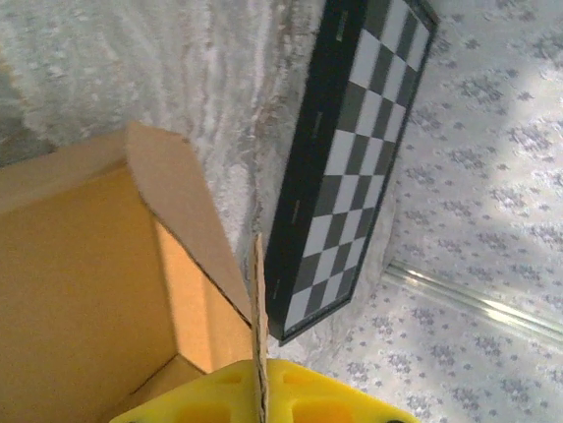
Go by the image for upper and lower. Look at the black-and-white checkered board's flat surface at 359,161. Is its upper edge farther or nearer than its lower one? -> nearer
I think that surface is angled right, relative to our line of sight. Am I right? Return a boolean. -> true
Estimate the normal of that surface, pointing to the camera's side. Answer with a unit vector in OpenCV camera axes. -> [0.81, 0.31, -0.50]
